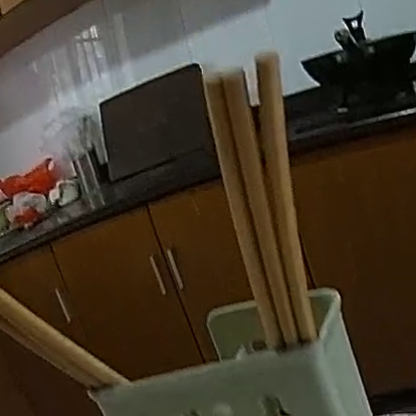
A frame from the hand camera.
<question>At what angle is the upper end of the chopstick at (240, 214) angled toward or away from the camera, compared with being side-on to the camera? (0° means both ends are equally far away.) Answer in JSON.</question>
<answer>{"direction": "toward", "degrees": 38}</answer>
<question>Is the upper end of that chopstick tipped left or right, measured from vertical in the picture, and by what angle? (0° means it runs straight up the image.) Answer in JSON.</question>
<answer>{"direction": "left", "degrees": 14}</answer>
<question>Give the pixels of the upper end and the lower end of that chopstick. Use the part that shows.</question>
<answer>(211, 77) and (277, 349)</answer>
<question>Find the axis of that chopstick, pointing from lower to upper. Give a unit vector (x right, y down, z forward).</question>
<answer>(-0.25, -0.78, -0.57)</answer>
